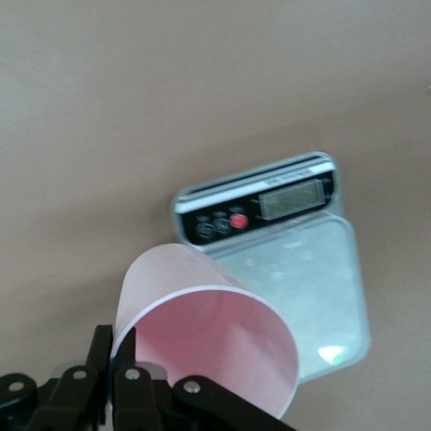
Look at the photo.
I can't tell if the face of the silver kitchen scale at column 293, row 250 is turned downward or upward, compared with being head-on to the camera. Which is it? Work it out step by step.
Normal (right, down, forward): [0.33, 0.15, -0.93]
Result: downward

